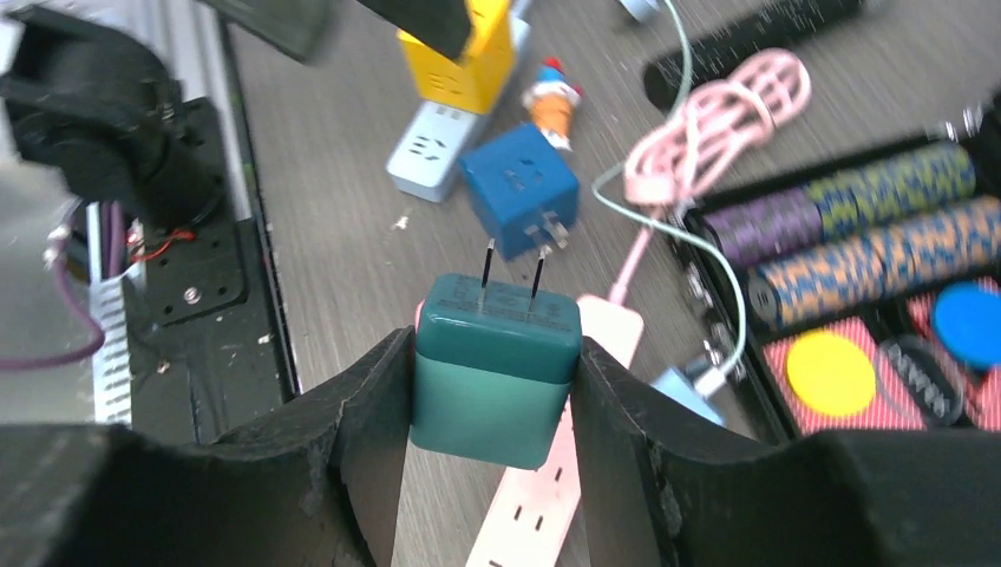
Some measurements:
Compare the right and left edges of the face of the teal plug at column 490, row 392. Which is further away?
Left
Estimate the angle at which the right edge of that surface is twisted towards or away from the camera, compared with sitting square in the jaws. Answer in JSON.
{"direction": "towards", "degrees": 6}
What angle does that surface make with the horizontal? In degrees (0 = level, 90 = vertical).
48°
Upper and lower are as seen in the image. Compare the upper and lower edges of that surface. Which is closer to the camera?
Upper
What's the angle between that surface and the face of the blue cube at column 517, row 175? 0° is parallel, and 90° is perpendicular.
47°
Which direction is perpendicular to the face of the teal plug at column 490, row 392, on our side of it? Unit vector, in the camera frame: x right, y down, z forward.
x=-0.12, y=0.44, z=-0.89
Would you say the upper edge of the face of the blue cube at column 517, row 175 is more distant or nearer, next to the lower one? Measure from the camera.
More distant
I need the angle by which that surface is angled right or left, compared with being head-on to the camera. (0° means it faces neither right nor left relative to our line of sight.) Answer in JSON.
{"direction": "left", "degrees": 3}
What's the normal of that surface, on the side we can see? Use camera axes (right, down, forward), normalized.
x=-0.07, y=-0.36, z=-0.93
